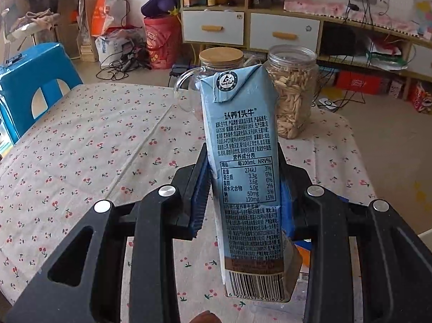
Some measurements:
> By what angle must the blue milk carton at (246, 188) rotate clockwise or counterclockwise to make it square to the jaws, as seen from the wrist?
Turn it 7° CW.
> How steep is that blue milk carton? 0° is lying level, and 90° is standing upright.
43°.
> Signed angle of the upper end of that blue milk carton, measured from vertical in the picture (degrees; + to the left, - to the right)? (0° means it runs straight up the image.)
6
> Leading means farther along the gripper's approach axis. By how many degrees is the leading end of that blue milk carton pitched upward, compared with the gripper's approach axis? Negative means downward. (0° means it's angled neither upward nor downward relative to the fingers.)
60
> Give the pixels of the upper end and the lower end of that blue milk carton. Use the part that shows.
(234, 66) and (258, 305)
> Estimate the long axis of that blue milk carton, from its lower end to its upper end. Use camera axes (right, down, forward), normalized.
[-0.08, -1.00, -0.02]
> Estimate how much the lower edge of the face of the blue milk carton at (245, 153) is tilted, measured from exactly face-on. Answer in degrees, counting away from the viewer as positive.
3
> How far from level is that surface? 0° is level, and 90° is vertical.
49°.
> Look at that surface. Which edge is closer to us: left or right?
Right.
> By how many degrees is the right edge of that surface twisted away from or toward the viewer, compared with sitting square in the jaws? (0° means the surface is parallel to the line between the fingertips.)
13° toward.
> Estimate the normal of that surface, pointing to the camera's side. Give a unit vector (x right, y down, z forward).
[-0.33, 0.08, -0.94]
